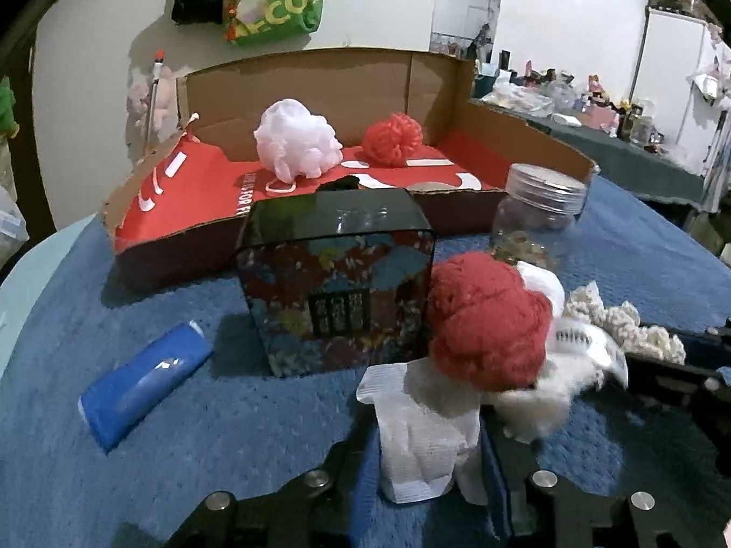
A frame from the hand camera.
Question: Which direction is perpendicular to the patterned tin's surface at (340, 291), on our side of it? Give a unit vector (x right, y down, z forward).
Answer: [0.14, 0.55, -0.82]

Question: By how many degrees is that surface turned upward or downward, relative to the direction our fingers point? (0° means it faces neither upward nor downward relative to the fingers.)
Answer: downward by 30 degrees

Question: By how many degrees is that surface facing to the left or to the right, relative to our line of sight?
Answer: to the right by 6 degrees

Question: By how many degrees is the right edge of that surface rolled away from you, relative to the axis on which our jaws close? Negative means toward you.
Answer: 16

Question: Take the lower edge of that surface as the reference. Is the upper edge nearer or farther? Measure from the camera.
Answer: nearer

